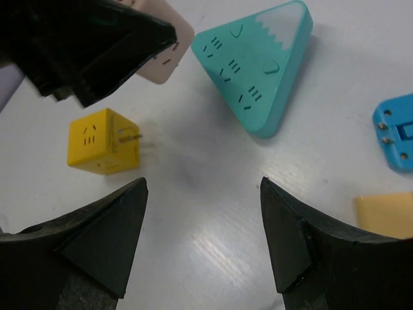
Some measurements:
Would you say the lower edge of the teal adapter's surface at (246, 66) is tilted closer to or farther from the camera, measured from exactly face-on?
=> closer to the camera
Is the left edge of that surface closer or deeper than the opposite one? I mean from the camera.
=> deeper
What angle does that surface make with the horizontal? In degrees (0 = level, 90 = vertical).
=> 10°
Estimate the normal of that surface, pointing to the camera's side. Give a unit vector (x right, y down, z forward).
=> x=-0.51, y=-0.16, z=-0.84
